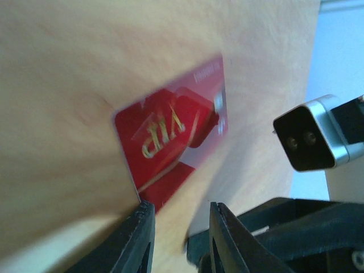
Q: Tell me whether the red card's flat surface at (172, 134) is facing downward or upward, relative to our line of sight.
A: Down
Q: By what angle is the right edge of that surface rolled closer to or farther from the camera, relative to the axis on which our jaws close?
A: 55° farther
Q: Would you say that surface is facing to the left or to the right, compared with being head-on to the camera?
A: Right
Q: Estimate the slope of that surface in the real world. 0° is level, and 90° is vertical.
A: 0°
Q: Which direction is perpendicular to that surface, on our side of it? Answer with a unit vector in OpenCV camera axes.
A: (0.81, 0.16, -0.56)
